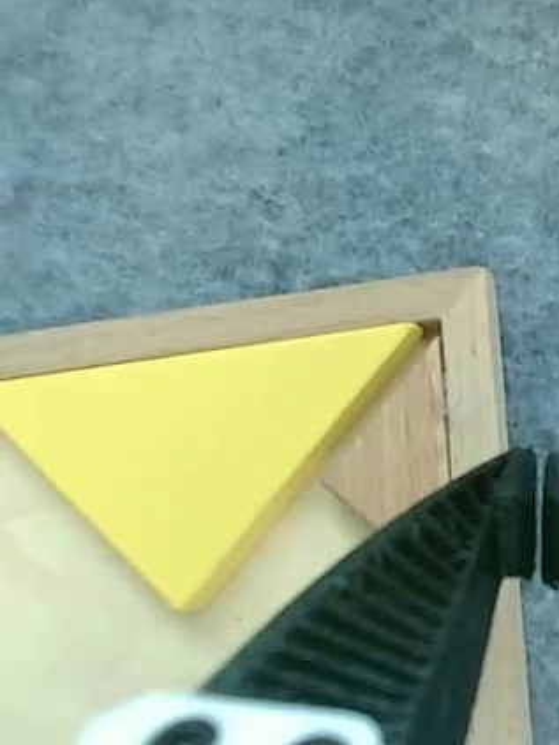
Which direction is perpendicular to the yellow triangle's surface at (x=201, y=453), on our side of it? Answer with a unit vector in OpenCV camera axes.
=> [-0.49, -0.17, -0.85]
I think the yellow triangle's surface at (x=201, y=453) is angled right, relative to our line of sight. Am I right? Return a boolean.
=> false
